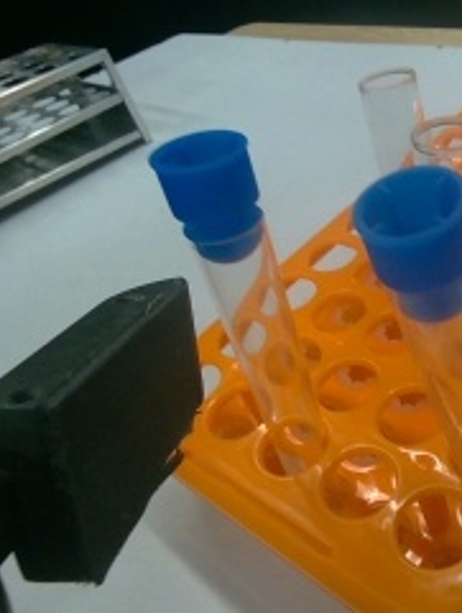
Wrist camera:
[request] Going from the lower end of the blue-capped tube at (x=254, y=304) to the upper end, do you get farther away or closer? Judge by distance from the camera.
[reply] closer
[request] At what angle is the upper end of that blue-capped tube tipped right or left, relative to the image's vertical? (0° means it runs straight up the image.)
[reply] left by 19°
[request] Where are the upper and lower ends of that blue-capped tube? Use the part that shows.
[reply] (x=194, y=133) and (x=311, y=467)
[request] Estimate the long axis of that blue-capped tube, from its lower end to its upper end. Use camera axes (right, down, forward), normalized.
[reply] (-0.27, -0.72, -0.64)
